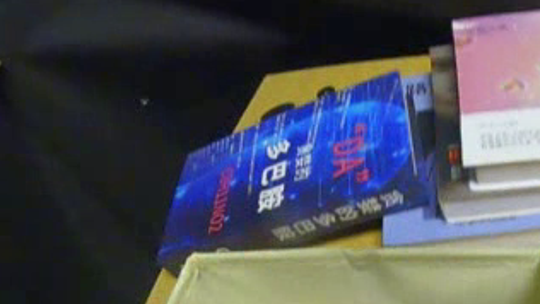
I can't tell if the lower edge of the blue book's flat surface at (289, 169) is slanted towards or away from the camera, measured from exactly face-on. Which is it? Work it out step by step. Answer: Normal (right, down, forward): x=-0.55, y=-0.66, z=-0.51
Result: Towards.
